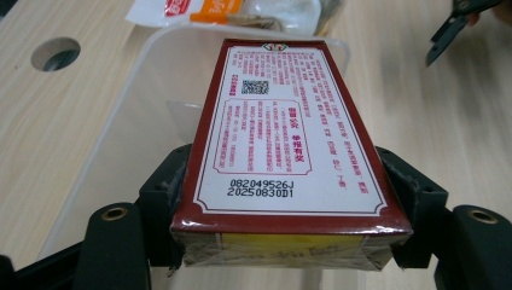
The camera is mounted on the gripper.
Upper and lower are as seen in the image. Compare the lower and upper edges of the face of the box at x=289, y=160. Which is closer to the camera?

lower

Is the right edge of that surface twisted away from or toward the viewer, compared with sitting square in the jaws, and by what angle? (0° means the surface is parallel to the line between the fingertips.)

away by 1°

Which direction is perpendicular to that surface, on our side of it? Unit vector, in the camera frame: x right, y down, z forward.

x=0.01, y=-0.69, z=-0.73

